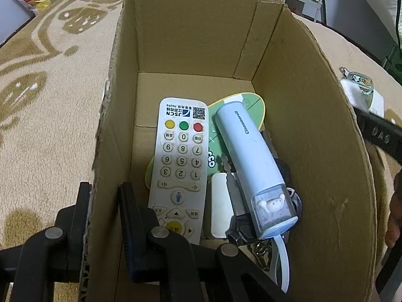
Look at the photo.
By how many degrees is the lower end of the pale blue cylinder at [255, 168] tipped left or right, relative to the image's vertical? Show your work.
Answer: Ends: lower [279, 235]; upper [224, 104]
Result: right by 23°
